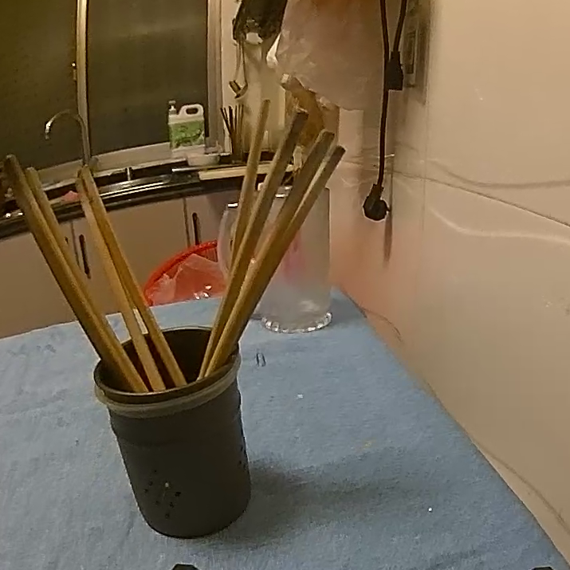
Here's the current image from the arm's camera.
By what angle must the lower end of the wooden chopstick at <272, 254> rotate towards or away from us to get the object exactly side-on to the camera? Turn it 5° towards us
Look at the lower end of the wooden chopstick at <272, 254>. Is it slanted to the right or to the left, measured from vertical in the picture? To the left
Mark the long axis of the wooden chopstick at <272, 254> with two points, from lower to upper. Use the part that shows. <211, 376> and <339, 136>
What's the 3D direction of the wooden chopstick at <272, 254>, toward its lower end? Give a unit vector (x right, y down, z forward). [-0.45, 0.88, 0.12]
